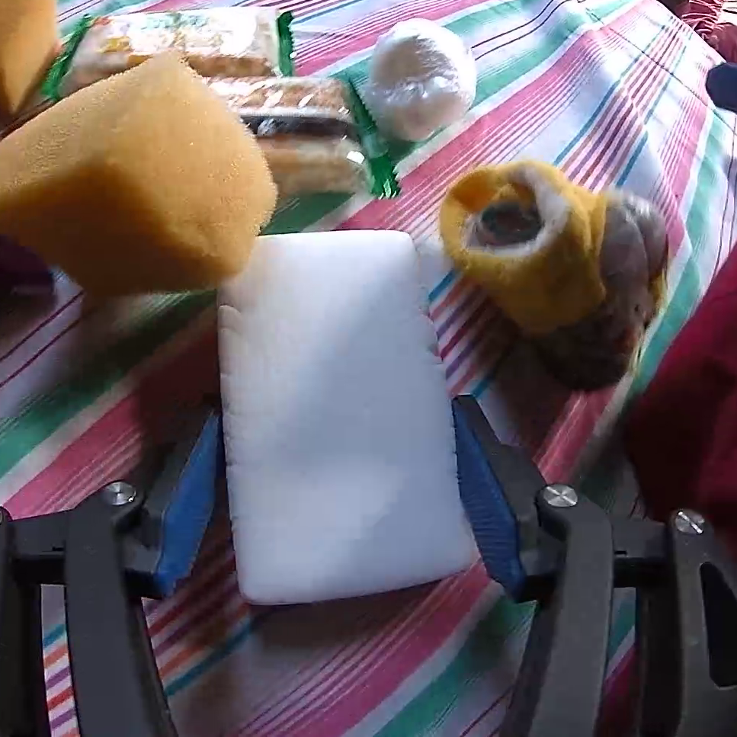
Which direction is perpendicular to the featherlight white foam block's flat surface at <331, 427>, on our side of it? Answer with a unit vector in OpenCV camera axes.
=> [0.16, -0.31, -0.94]
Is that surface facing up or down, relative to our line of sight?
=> up
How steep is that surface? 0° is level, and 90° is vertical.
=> 3°
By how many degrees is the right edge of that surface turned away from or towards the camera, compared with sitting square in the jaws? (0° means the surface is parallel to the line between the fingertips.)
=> 5° away from the camera
